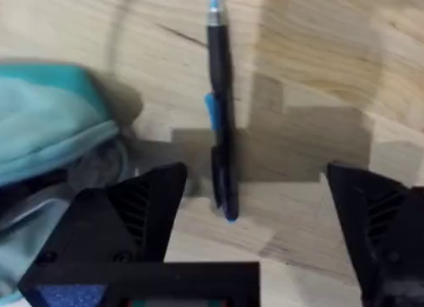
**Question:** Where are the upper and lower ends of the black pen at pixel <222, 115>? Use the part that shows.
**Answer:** <218, 0> and <227, 221>

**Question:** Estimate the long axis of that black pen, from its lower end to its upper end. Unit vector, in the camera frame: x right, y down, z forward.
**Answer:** (-0.05, -0.88, -0.47)

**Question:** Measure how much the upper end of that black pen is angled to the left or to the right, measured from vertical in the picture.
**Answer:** Left by 2 degrees.

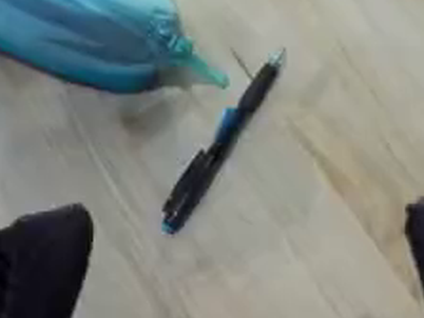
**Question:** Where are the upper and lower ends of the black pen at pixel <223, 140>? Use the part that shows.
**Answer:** <283, 50> and <164, 230>

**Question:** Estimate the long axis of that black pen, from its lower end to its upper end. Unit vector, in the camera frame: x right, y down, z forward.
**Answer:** (0.54, -0.81, 0.23)

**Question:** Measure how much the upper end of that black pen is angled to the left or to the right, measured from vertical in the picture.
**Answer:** Right by 34 degrees.

